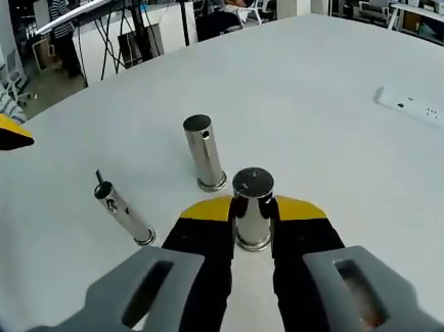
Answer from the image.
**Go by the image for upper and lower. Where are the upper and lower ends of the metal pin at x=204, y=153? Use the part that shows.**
x=195, y=115 and x=214, y=191

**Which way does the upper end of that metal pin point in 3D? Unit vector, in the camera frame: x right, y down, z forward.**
[-0.13, -0.67, -0.73]

